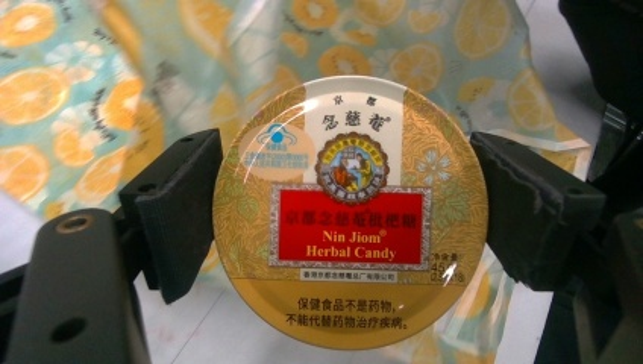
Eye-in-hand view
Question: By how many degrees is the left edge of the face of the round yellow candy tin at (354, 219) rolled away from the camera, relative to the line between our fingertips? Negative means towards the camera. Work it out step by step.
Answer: Normal (right, down, forward): (-0.01, 0.00, -1.00)
Line between the fingertips: (1.00, 0.00, 0.00)
Result: 1

